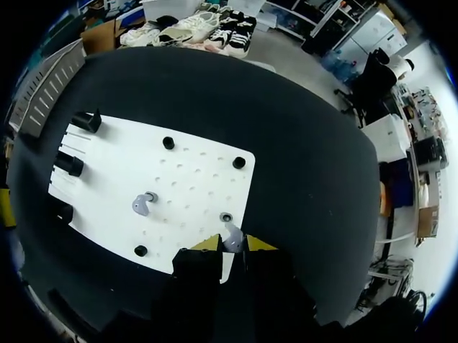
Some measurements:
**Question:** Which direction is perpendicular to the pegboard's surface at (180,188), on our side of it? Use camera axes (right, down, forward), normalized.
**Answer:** [0.21, -0.21, -0.95]

